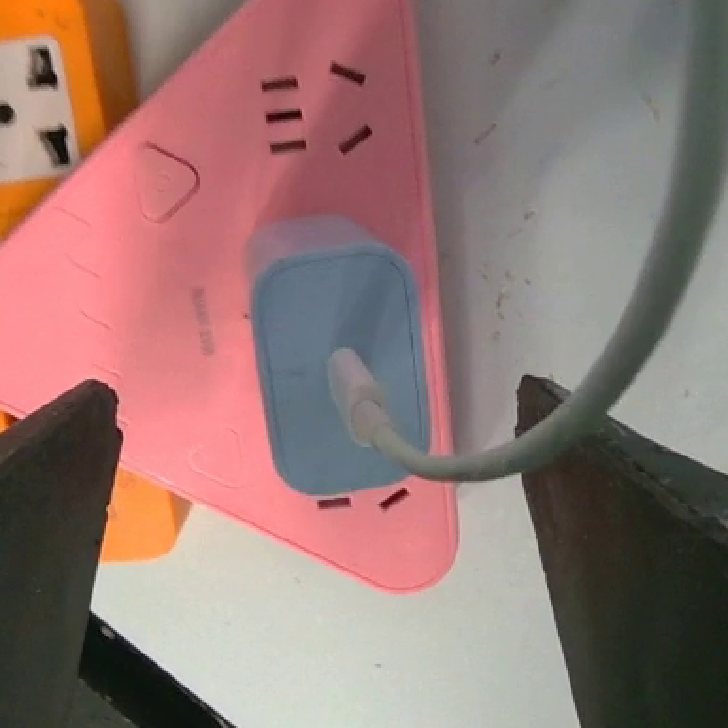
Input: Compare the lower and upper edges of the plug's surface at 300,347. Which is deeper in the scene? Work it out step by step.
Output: Normal (right, down, forward): x=0.05, y=0.33, z=-0.94
Result: lower
